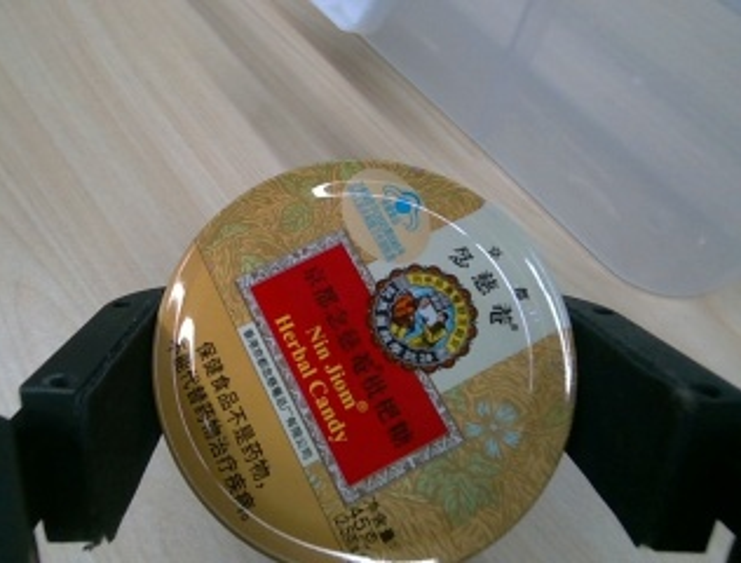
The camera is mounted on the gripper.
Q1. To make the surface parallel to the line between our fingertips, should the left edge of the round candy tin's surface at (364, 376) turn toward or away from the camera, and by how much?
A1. turn it 2° toward the camera

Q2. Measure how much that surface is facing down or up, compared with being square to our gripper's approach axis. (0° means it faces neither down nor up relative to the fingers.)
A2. 34° up

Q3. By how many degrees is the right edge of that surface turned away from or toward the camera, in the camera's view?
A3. 5° away

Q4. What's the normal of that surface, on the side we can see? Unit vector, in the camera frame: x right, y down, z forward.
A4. x=0.10, y=-0.28, z=-0.95

